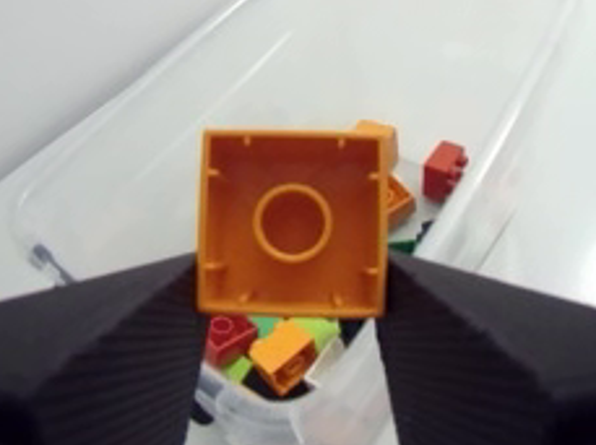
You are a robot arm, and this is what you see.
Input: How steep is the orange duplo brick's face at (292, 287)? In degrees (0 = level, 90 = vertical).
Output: 35 deg
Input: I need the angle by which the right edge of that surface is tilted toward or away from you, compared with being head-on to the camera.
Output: toward me by 1 deg
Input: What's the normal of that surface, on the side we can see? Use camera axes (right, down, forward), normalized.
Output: [0.00, -0.06, -1.00]
